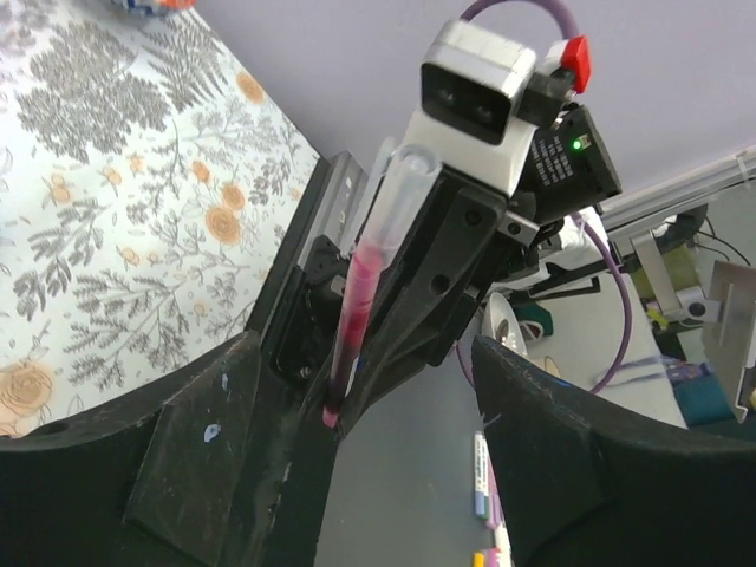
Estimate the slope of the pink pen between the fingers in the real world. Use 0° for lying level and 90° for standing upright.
49 deg
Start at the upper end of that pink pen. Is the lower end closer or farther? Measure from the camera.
Farther
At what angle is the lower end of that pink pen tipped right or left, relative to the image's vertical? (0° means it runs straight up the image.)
17 deg left
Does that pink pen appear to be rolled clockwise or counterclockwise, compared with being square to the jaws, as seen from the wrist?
Clockwise
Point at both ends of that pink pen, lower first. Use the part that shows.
<324, 424> and <411, 142>
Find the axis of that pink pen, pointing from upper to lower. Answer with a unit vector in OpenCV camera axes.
x=-0.21, y=0.63, z=0.75
